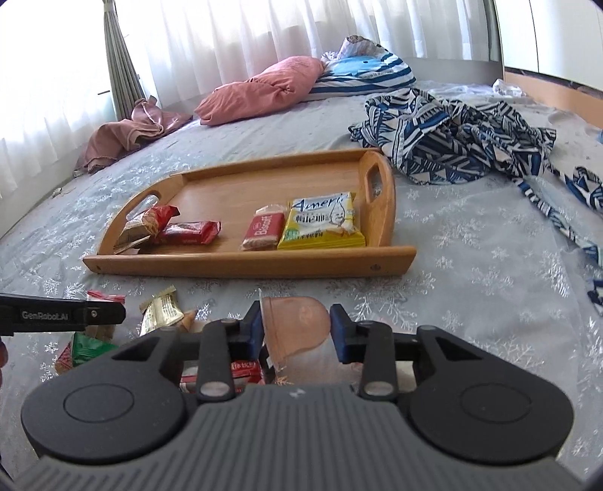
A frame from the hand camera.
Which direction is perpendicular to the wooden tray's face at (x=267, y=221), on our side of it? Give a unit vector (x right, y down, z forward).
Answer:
x=-0.16, y=-0.83, z=-0.53
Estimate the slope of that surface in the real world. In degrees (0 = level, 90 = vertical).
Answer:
5°
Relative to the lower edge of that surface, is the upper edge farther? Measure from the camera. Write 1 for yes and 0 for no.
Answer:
1
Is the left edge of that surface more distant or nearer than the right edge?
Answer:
More distant
